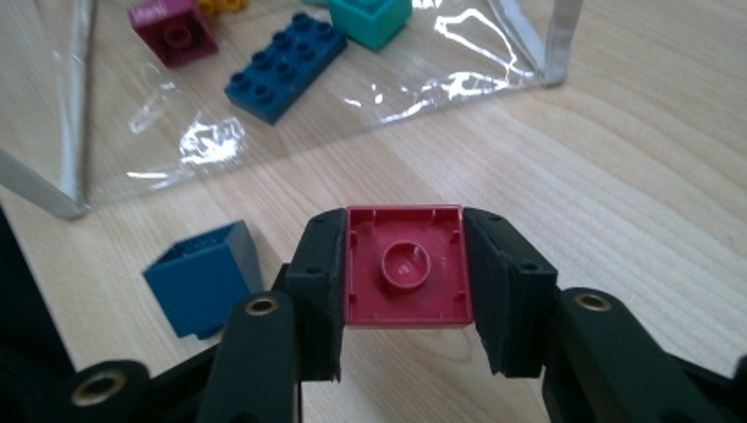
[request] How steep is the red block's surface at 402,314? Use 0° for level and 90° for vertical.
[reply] 6°
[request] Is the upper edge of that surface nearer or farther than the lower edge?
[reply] farther
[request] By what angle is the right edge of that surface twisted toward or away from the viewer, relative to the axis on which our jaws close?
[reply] 1° toward
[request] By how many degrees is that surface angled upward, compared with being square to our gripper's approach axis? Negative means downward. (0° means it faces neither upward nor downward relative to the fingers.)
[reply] 42
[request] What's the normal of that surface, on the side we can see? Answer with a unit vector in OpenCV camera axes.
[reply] x=-0.01, y=-0.40, z=-0.91
